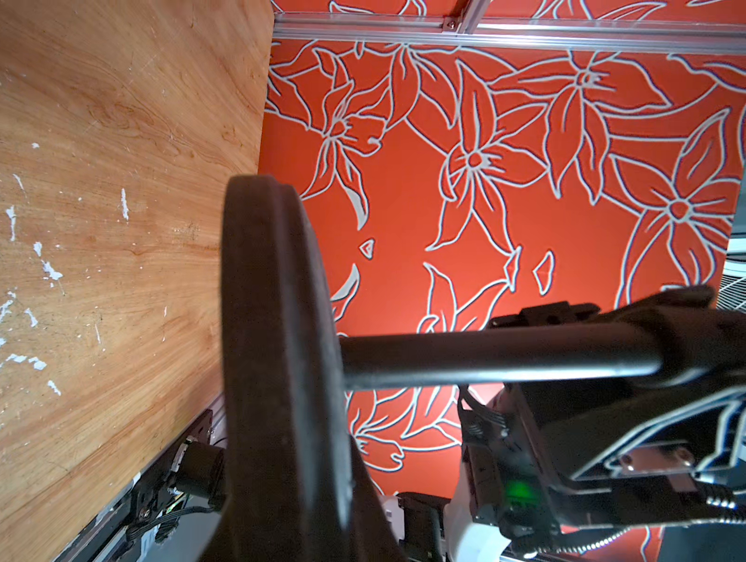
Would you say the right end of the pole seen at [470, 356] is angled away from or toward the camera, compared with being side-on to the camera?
Away.
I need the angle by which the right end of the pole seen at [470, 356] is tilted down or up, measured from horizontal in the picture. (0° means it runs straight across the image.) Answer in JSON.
{"direction": "up", "degrees": 1}
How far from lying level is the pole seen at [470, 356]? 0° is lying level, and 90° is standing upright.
77°.
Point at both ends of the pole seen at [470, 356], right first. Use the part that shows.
[662, 352] and [340, 359]
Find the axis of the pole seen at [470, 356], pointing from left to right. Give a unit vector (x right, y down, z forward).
(0.97, -0.02, 0.23)
